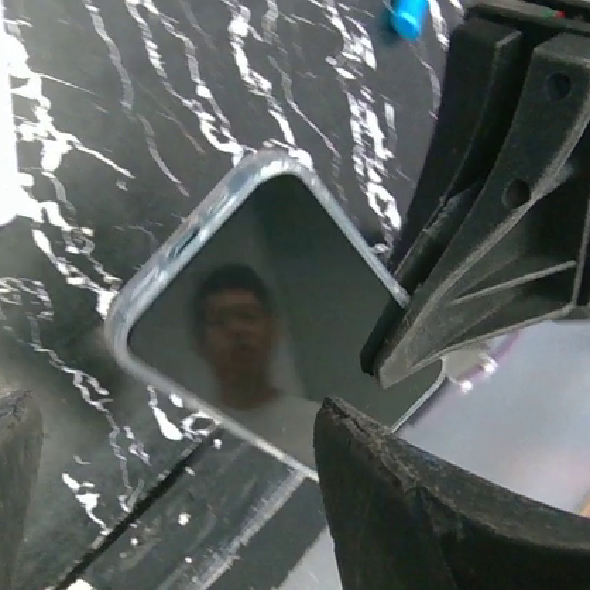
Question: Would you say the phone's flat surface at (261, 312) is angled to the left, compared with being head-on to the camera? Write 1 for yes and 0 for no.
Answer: 0

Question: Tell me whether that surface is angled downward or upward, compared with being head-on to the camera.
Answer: down

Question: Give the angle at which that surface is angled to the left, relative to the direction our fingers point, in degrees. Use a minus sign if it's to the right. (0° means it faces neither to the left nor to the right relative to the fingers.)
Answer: -26

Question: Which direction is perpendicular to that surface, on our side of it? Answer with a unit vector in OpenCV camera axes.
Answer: x=0.55, y=0.50, z=-0.67

